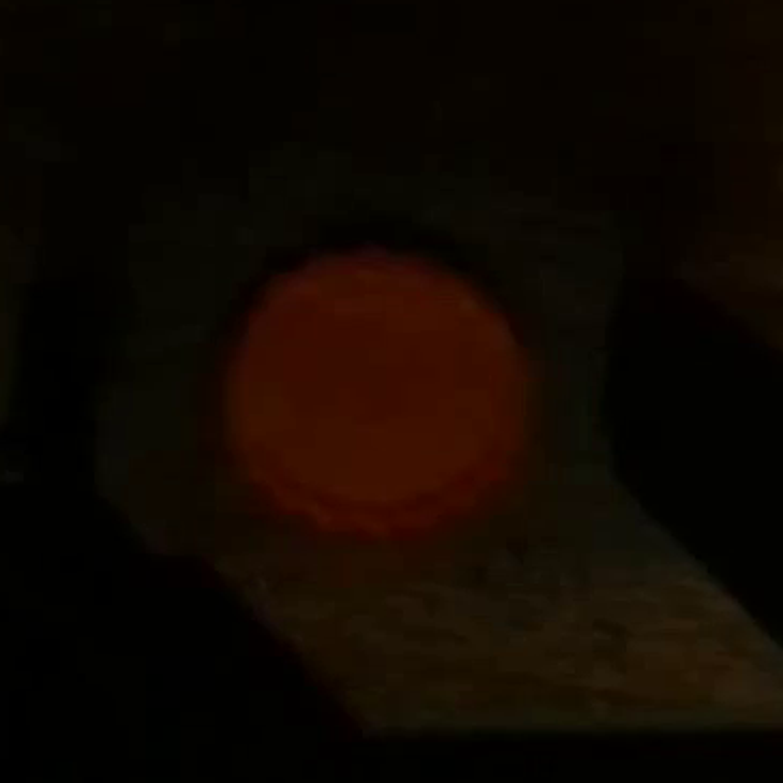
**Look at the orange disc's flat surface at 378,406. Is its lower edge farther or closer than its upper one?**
Farther

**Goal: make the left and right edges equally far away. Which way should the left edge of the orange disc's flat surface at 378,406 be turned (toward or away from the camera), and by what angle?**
Turn it away from the camera by 2°

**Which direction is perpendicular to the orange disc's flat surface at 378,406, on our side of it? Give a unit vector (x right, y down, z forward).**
[0.04, 0.42, -0.91]

